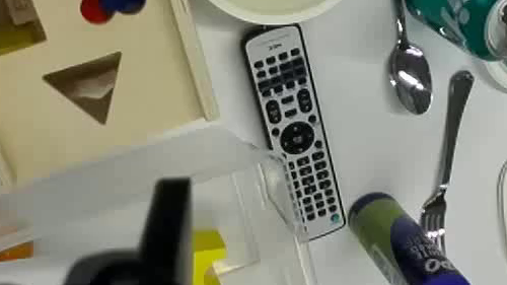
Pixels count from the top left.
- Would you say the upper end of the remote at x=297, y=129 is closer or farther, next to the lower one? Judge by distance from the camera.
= closer
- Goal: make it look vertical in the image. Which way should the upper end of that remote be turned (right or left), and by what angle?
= turn it 18 degrees right
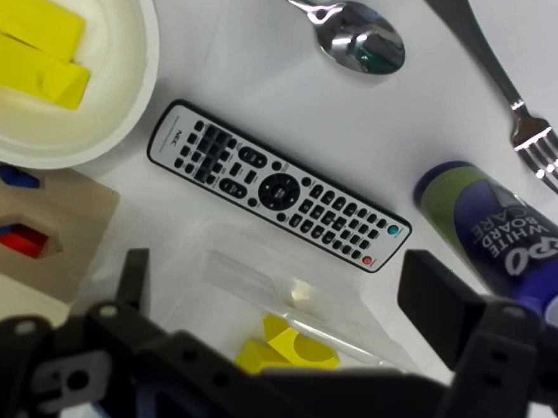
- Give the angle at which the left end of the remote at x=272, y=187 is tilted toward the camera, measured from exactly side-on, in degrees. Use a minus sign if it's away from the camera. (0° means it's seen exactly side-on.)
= 21
